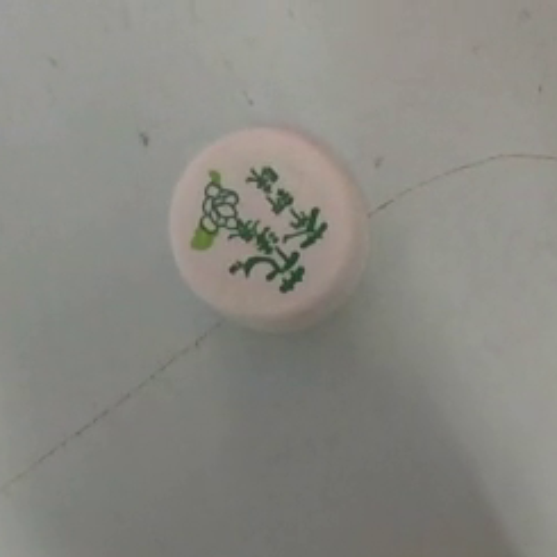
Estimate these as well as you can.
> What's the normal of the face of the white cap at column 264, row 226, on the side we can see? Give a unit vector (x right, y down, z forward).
[-0.21, -0.17, -0.96]
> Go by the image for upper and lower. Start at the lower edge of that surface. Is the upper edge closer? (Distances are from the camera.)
no
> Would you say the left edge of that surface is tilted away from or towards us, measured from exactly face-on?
away
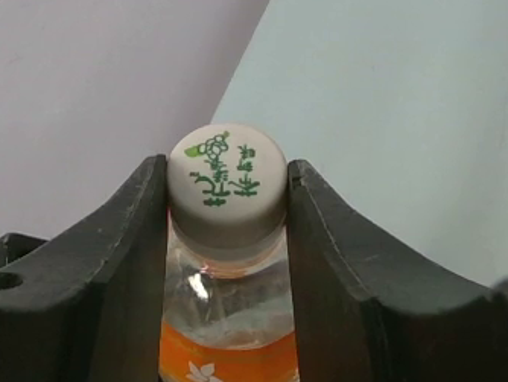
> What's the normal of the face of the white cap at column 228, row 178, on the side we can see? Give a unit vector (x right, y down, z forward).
[0.03, -0.42, -0.91]
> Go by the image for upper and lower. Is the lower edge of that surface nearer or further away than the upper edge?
nearer
